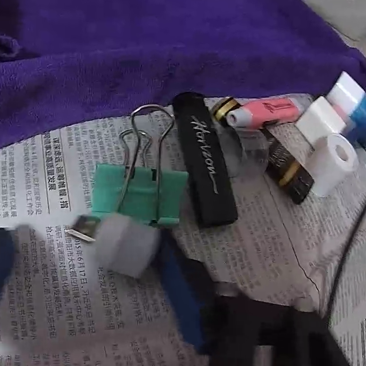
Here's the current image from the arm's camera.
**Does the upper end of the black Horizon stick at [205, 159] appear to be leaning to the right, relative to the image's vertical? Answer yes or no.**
No.

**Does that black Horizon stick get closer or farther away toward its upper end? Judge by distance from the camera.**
Farther away.

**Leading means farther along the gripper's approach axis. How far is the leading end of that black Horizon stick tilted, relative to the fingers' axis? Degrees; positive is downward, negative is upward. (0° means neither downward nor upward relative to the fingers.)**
-45

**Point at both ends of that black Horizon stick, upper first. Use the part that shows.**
[186, 92] and [219, 227]

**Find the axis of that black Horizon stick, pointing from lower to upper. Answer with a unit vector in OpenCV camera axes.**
x=-0.18, y=-0.90, z=0.39

